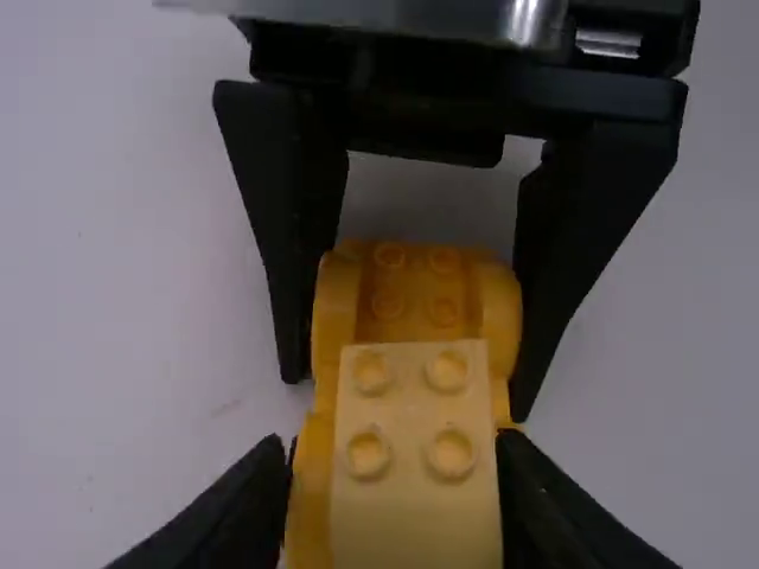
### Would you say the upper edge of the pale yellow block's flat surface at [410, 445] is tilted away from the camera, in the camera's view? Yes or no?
Yes.

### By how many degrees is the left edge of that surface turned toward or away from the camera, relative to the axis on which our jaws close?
0°.

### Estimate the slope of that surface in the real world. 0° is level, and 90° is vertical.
4°.

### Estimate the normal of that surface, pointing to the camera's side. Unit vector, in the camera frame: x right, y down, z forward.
x=-0.03, y=-0.53, z=-0.85

